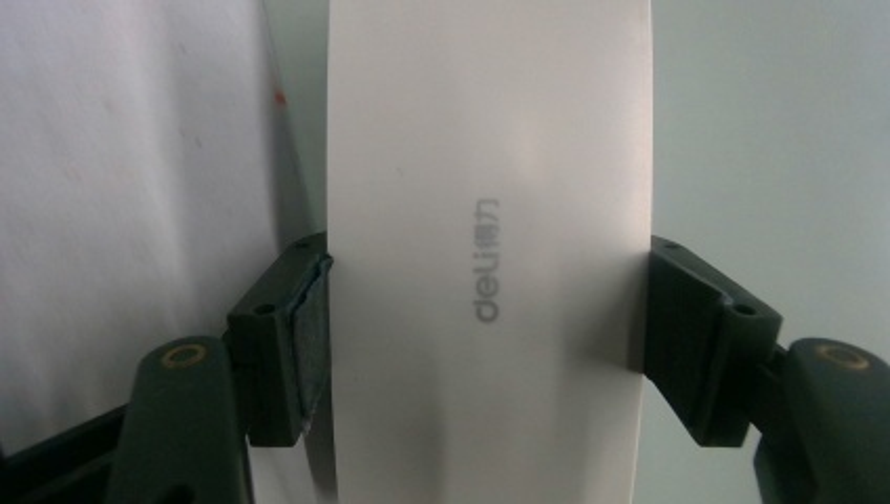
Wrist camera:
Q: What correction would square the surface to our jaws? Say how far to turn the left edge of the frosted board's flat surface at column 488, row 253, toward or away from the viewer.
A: Turn it 1 degree toward the viewer
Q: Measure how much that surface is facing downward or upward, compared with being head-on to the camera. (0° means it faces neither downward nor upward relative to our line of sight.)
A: 3 degrees down
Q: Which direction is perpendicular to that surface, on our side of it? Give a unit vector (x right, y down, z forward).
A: [-0.01, 0.04, -1.00]
